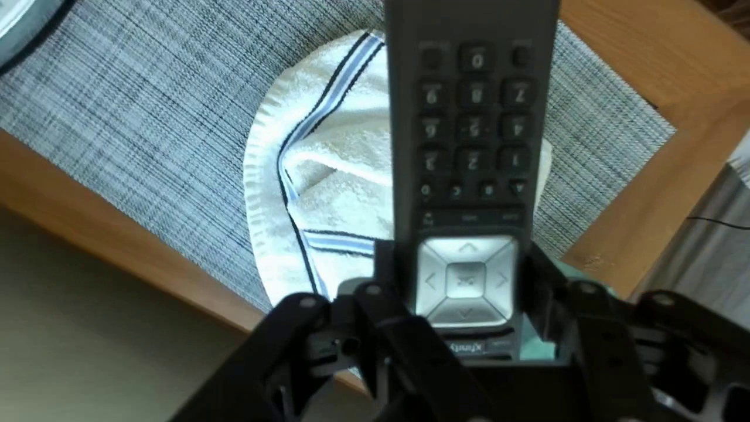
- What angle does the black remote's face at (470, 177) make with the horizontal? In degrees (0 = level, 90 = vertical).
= 10°
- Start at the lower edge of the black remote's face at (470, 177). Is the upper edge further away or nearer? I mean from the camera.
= Nearer
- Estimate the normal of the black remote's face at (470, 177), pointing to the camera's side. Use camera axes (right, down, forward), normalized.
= [0.00, 0.33, -0.94]
